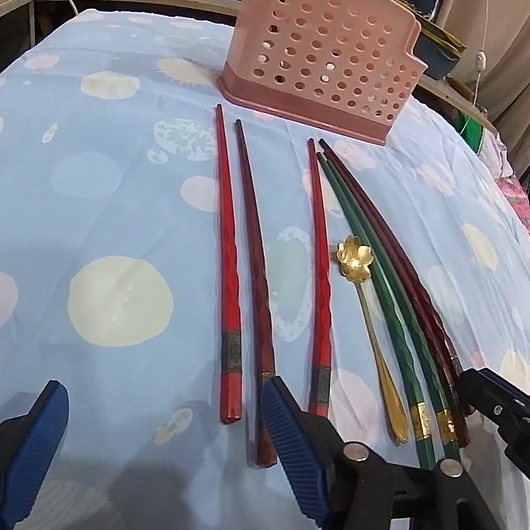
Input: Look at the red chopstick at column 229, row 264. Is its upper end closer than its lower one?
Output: No.
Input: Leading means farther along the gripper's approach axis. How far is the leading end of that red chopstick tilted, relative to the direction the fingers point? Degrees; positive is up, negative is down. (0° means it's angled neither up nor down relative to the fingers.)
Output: 42
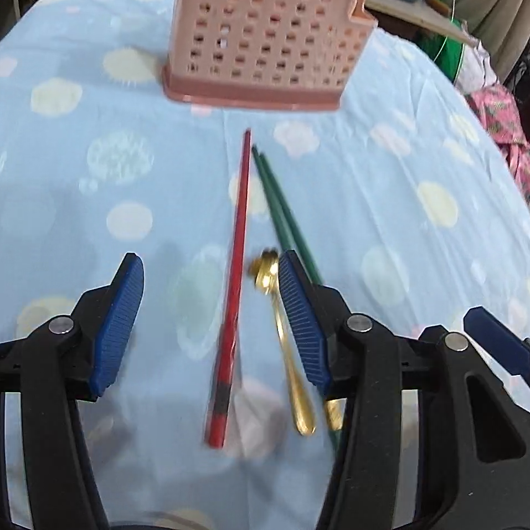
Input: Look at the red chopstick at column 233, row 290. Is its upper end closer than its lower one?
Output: No.
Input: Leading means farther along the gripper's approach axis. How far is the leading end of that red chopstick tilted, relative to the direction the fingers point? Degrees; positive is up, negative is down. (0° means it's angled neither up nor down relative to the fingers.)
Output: 33
